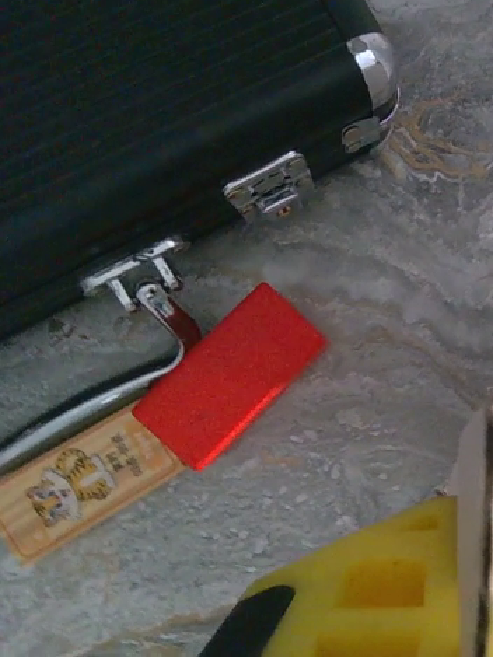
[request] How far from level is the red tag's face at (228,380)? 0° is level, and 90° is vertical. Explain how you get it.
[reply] Normal (right, down, forward): [-0.19, -0.04, -0.98]
Up: [-0.21, -0.05, -0.98]
Result: 1°.
